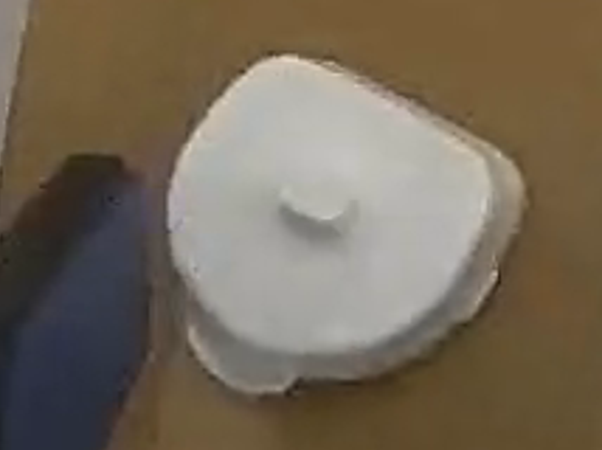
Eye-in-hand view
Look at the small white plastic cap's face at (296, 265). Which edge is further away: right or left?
Left.

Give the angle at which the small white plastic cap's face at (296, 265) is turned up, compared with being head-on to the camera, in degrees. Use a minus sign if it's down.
14

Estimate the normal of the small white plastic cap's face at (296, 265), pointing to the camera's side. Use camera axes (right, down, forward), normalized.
(-0.26, -0.25, -0.93)

